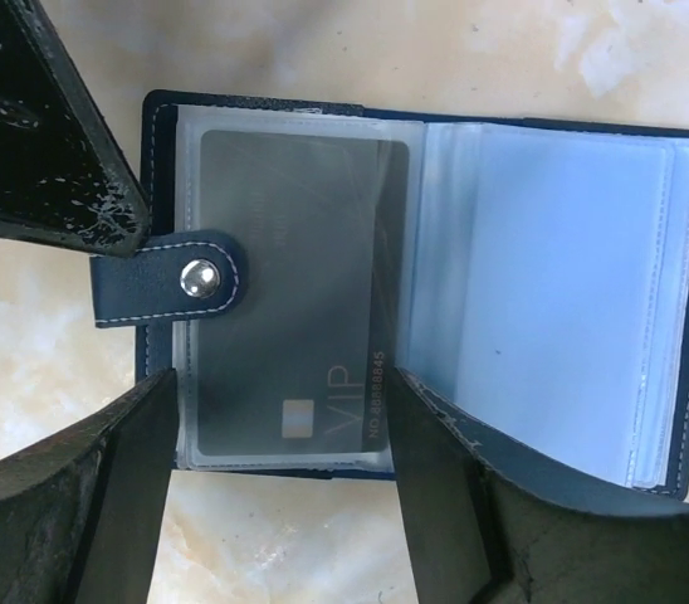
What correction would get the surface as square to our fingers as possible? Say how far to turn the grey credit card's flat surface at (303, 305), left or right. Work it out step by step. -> Normal (right, down, forward): x=0.15, y=0.10, z=-0.98
Fingers: x=-0.06, y=-0.76, z=0.65
Result: Turn it left by 4 degrees
